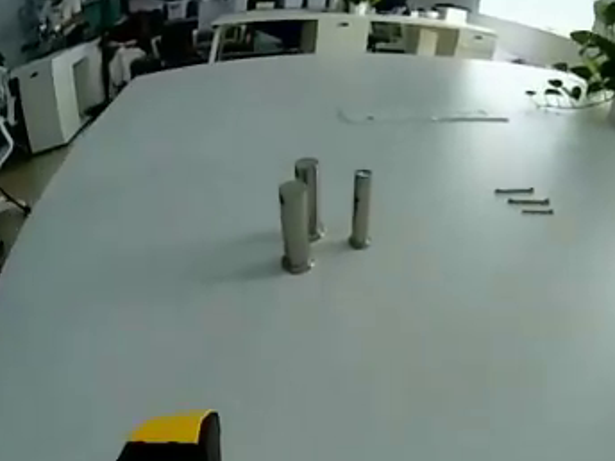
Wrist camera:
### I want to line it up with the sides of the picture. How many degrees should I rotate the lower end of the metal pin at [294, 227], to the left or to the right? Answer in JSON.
{"turn": "left", "degrees": 4}

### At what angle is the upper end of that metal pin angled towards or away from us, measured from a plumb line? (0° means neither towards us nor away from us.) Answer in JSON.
{"direction": "away", "degrees": 4}

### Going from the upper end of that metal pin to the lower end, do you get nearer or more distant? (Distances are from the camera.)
More distant

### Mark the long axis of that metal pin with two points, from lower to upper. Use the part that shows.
[298, 272] and [292, 181]

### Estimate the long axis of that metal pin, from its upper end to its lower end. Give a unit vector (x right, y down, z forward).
x=0.05, y=0.85, z=0.53

